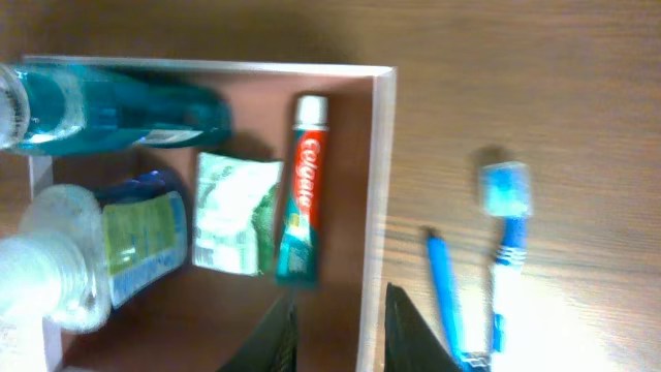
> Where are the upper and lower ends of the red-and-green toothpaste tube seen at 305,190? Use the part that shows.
313,95 and 297,285
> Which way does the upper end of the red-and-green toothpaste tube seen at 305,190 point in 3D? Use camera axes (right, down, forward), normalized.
[0.09, -0.98, -0.17]
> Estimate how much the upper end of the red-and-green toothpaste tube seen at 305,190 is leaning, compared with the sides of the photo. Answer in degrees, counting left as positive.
-5
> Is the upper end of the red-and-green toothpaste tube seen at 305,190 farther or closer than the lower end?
closer
